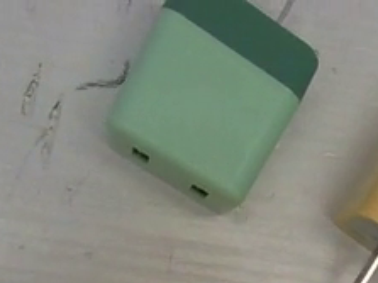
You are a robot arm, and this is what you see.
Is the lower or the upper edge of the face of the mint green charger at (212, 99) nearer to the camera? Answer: The lower edge.
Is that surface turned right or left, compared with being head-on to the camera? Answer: Right.
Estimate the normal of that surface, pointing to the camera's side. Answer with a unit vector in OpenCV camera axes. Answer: x=0.12, y=-0.18, z=-0.98
